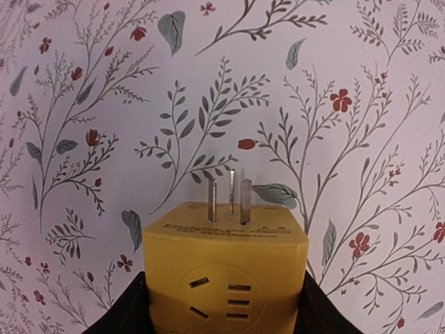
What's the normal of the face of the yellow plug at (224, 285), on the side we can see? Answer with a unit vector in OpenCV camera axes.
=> x=-0.10, y=0.05, z=-0.99
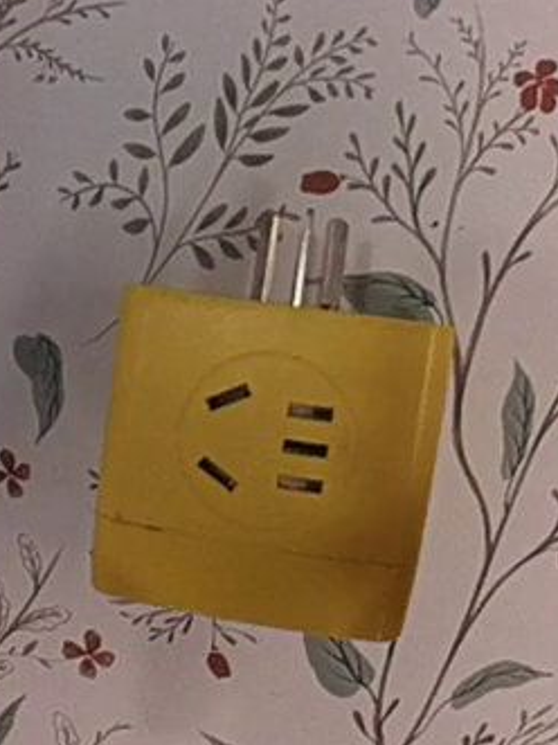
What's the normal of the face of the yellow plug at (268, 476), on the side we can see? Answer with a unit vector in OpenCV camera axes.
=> x=-0.10, y=0.08, z=-0.99
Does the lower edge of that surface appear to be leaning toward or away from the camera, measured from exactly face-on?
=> away
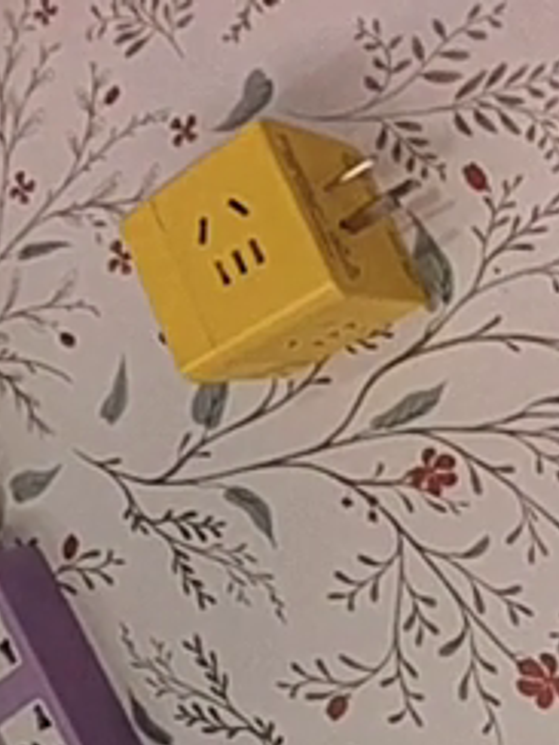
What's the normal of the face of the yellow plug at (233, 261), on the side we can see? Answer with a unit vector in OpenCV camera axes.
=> x=-0.54, y=0.01, z=-0.84
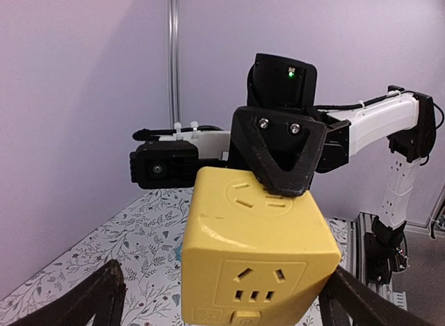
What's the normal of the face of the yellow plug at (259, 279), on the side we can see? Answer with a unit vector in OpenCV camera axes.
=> x=-0.01, y=0.38, z=-0.92
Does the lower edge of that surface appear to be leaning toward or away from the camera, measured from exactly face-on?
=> away
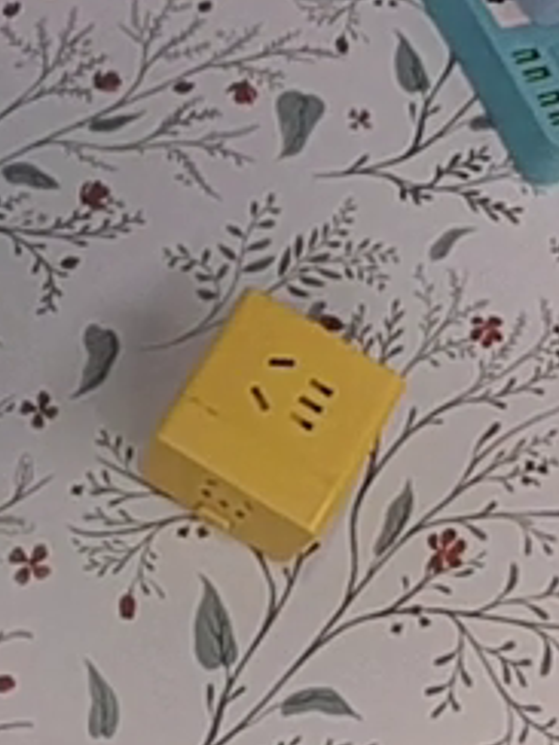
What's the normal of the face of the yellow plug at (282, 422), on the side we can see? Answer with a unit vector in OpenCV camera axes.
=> x=0.18, y=-0.32, z=-0.93
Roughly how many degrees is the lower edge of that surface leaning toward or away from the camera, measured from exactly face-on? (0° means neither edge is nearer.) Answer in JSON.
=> {"direction": "toward", "degrees": 16}
